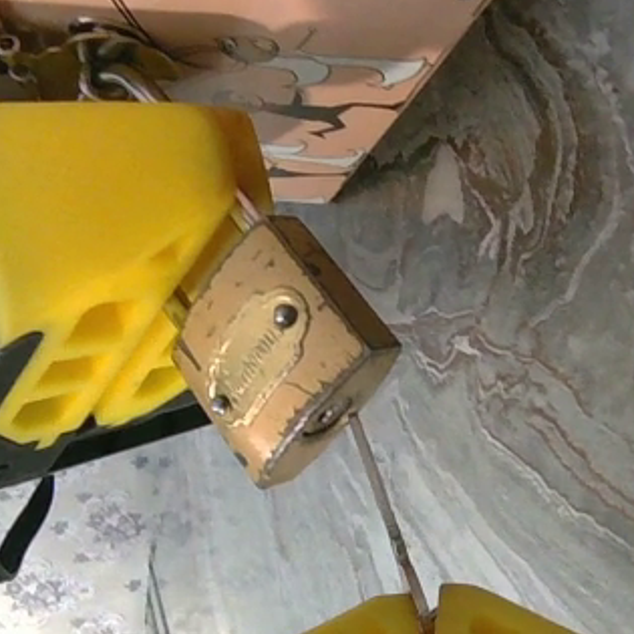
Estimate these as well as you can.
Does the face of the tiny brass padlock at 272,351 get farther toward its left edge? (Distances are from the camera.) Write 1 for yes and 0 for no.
1

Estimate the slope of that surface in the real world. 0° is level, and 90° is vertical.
39°

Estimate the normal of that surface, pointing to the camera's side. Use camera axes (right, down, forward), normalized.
(-0.56, -0.09, -0.82)

